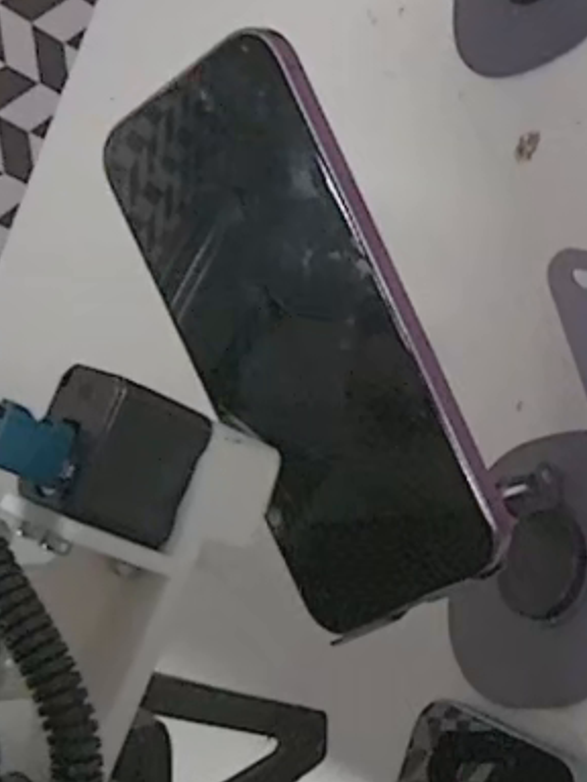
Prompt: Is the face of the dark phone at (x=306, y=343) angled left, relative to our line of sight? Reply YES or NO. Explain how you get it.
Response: Normal (right, down, forward): x=-0.51, y=0.22, z=-0.83
Result: YES

